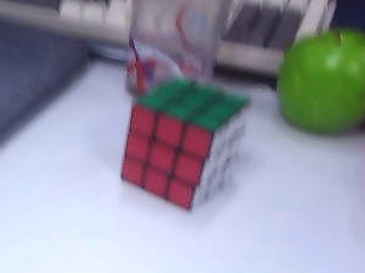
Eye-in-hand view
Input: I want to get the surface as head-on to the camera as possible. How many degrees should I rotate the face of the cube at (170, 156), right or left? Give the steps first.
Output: Normal (right, down, forward): [-0.47, 0.31, -0.83]
Result: Turn it 31 degrees right
